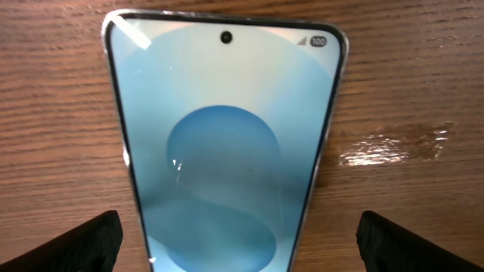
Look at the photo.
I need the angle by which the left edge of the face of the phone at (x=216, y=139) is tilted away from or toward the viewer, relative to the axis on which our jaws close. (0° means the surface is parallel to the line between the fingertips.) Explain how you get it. Normal (right, down, forward): x=0.02, y=0.47, z=-0.88
Line between the fingertips: x=1.00, y=0.01, z=0.00
Result: 2 degrees toward.
